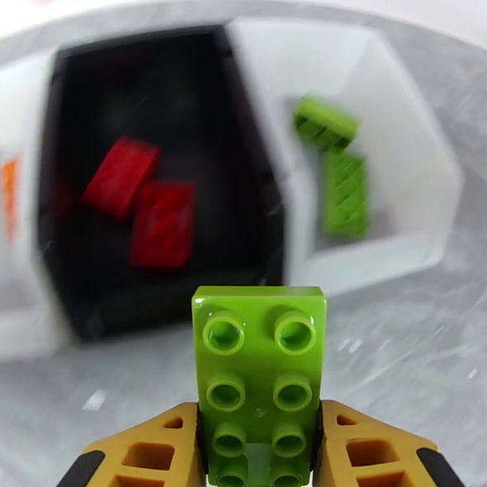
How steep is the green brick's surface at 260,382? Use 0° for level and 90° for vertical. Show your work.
Normal (right, down, forward): x=-0.02, y=0.05, z=-1.00
Up: x=0.13, y=-0.31, z=-0.94
Result: 23 deg
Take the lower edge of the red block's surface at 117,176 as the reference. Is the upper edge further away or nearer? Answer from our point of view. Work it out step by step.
Normal (right, down, forward): x=0.16, y=-0.27, z=-0.95
Result: Further away
